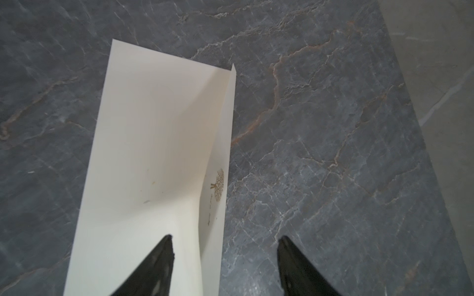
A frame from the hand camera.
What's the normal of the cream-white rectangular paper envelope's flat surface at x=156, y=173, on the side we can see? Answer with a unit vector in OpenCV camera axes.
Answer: [0.32, -0.11, -0.94]
